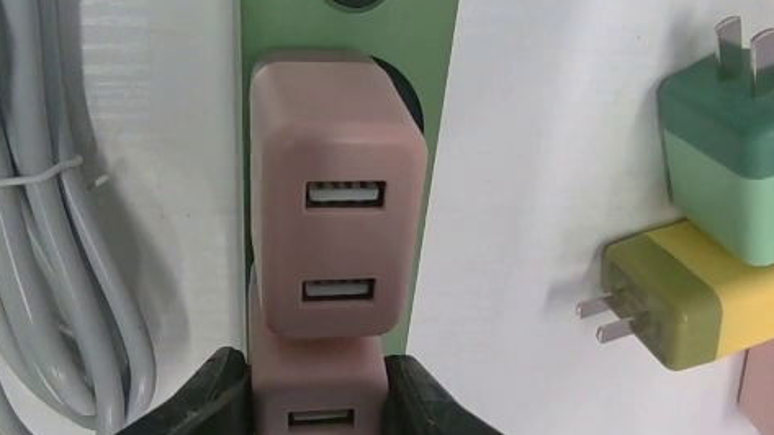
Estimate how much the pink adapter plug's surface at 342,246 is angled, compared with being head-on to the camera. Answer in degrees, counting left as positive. -9
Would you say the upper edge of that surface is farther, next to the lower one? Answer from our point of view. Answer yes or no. no
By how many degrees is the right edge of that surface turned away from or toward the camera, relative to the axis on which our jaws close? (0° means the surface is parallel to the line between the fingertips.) 7 deg away
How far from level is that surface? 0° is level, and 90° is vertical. 3 deg
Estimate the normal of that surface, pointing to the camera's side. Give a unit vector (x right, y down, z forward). (0.19, 0.45, -0.87)
